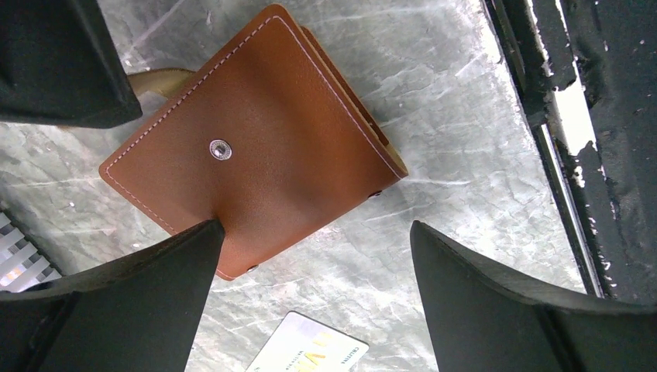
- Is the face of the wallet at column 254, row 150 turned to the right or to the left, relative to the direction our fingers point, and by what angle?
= Left by 6 degrees.
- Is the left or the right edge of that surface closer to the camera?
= Right.
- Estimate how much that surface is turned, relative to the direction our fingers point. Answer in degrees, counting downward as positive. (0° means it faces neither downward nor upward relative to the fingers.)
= -20
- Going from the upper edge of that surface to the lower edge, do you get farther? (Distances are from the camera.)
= Yes.
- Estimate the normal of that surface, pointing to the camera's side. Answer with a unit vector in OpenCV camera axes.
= x=-0.11, y=0.51, z=-0.85
